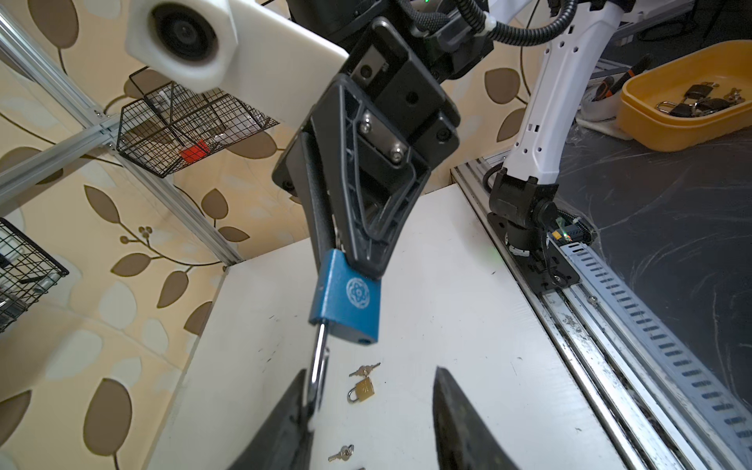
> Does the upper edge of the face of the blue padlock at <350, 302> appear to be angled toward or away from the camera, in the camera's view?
Away
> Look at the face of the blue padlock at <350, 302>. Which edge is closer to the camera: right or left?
Left
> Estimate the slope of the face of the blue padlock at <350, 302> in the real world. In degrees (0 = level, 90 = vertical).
60 deg
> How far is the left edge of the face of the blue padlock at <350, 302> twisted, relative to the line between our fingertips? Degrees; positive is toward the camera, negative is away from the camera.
38
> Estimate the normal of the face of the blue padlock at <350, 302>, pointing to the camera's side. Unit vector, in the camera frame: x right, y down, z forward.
[0.63, -0.46, -0.63]
